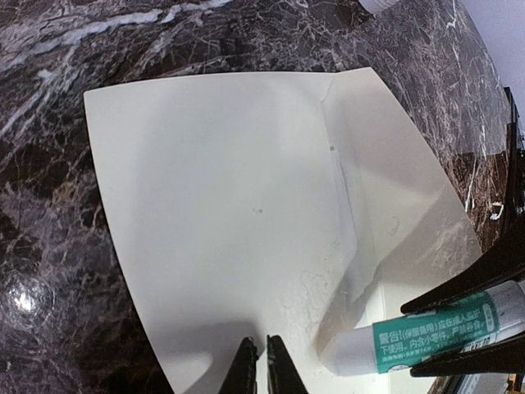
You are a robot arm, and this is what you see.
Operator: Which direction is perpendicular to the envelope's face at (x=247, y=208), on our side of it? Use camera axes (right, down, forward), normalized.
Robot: x=0.47, y=-0.07, z=-0.88
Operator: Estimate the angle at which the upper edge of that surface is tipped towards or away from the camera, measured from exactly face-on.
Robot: 2 deg away from the camera
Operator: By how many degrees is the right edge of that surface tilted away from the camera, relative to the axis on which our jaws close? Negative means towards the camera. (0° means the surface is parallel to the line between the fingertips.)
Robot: 28
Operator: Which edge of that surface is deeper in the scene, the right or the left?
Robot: the right edge
